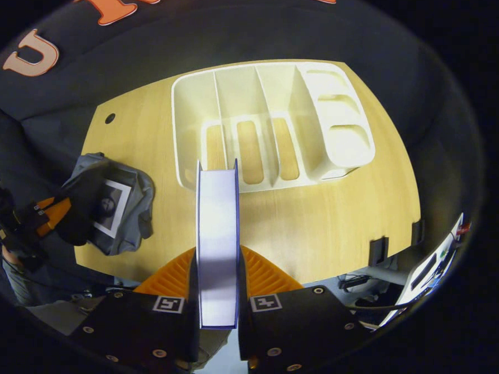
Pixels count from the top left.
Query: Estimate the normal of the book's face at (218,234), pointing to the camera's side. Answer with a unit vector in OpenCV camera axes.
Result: x=0.16, y=-0.25, z=-0.95
